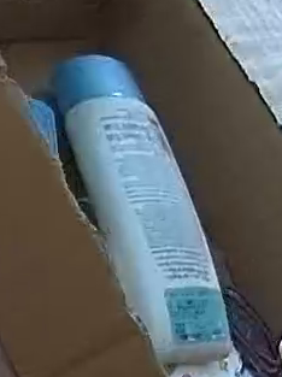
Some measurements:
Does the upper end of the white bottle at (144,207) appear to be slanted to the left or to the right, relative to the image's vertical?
Left
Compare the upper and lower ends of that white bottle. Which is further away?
Upper
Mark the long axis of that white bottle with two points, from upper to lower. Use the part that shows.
(83,53) and (195,365)
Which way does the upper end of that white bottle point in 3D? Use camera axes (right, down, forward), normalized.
[-0.31, -0.80, 0.52]
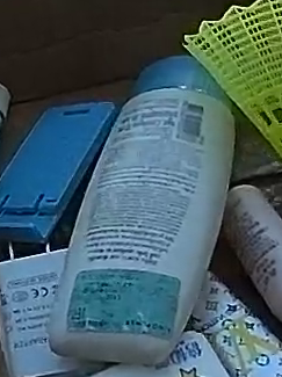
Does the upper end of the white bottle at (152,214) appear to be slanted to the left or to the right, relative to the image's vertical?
Right
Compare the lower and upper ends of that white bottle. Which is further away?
Upper
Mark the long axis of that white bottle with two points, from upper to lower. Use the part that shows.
(198,59) and (100,369)
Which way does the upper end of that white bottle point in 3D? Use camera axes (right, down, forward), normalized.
[0.24, -0.68, 0.70]
